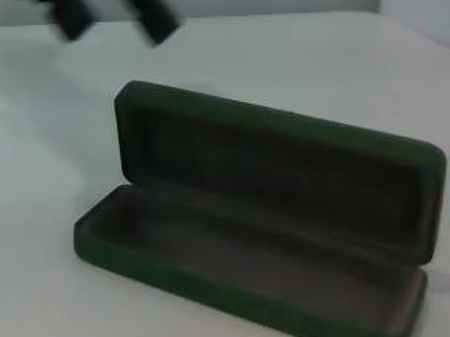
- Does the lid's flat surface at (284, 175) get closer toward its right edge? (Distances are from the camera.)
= yes
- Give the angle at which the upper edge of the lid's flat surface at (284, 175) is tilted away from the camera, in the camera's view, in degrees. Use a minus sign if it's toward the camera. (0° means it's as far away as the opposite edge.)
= -32
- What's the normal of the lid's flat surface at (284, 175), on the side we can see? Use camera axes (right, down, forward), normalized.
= x=-0.34, y=0.50, z=-0.80
